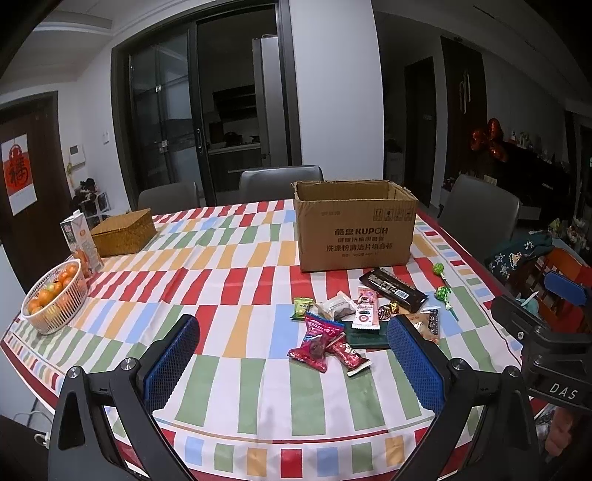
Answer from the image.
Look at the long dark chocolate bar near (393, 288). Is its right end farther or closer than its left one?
Closer.
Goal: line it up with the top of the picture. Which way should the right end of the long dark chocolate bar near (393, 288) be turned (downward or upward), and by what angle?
Turn it upward by 32 degrees.
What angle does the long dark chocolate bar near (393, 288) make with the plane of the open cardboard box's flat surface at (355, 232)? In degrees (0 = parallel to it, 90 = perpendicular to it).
54 degrees.
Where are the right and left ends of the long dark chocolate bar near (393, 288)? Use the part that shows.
(422, 307) and (363, 270)
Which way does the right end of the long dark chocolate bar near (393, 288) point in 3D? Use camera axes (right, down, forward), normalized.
(0.58, 0.36, -0.73)
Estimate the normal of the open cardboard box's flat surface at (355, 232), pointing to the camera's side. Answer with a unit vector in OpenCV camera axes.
(0.00, 0.50, -0.87)
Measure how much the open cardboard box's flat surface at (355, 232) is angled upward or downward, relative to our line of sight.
Downward by 29 degrees.
